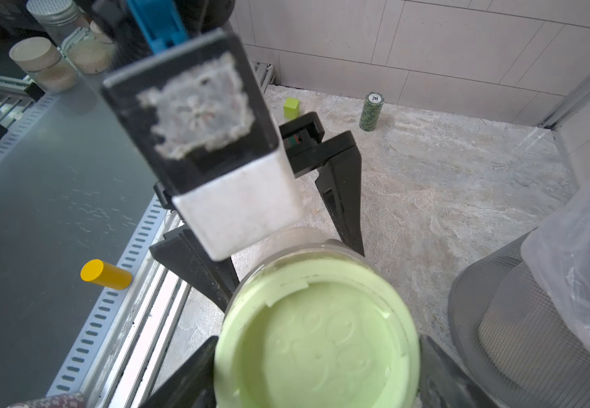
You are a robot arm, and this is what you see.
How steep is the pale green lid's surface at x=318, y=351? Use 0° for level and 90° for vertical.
30°
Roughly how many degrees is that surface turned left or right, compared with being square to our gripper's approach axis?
2° right
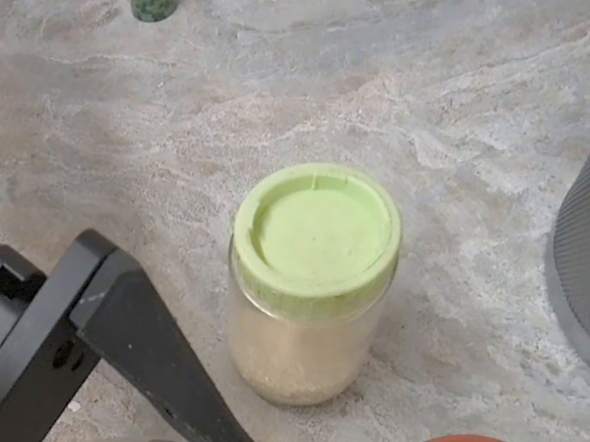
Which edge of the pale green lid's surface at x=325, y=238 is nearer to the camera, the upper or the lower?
the lower edge
